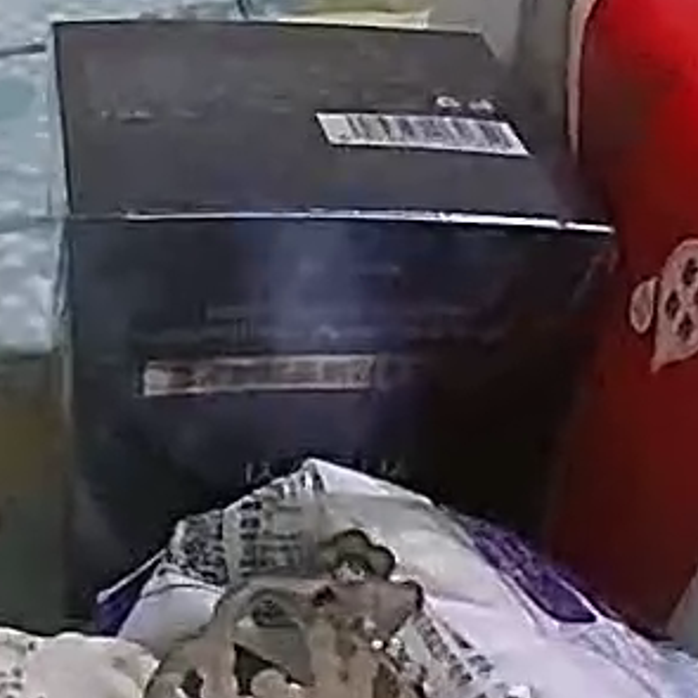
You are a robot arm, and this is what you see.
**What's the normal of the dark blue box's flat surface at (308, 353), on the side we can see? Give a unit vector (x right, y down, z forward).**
[0.19, 0.51, -0.84]

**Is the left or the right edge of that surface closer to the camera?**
Left.

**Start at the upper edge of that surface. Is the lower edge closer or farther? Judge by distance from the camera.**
Farther.

